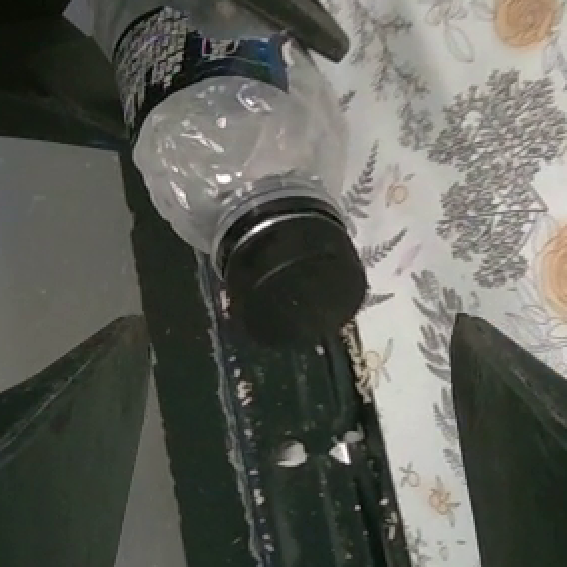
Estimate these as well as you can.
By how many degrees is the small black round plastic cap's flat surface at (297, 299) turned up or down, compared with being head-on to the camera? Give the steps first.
Normal (right, down, forward): [0.20, 0.64, -0.75]
Result: Down by 42 deg.

